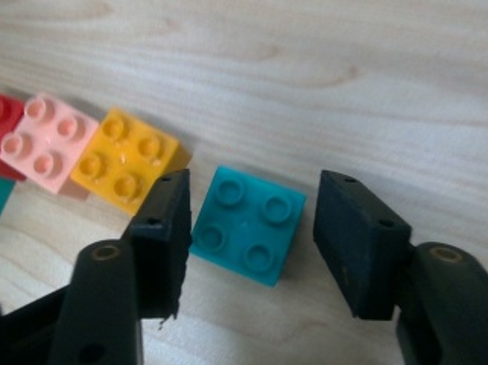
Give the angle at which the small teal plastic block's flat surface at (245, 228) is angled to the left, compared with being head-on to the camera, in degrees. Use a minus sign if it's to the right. 2
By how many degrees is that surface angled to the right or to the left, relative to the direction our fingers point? 7° left.
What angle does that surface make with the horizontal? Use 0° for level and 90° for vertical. 5°.
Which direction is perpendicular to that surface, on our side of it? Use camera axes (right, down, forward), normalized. (-0.04, -0.12, -0.99)
